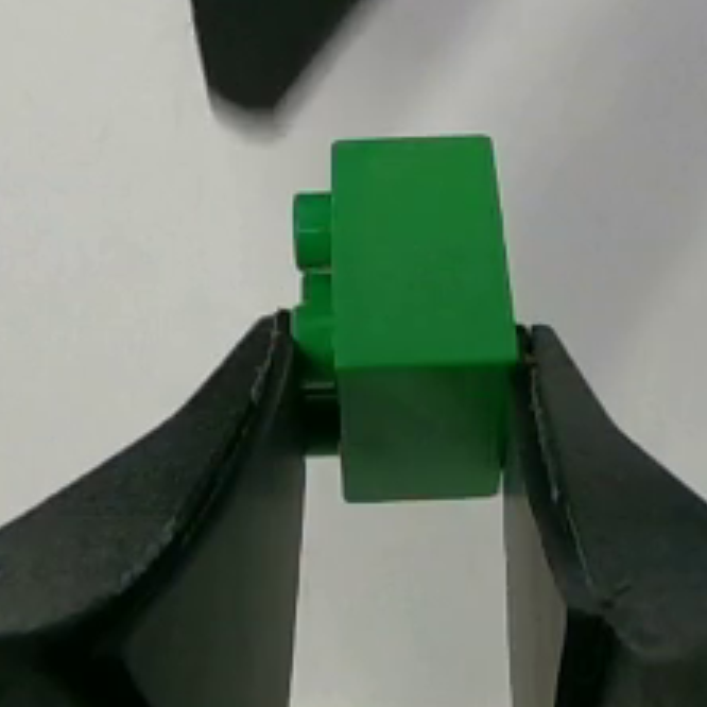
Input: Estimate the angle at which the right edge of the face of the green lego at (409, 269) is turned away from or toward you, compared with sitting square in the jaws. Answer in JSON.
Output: {"direction": "away", "degrees": 1}
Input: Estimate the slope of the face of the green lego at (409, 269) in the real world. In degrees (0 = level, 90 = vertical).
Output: 11°
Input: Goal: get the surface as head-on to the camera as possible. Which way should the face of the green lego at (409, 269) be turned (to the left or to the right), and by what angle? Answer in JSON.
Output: {"turn": "right", "degrees": 1}
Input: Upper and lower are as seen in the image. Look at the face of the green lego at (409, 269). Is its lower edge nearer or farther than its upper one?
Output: nearer
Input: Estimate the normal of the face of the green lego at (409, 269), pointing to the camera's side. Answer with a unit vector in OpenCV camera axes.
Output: (-0.05, -0.51, -0.86)
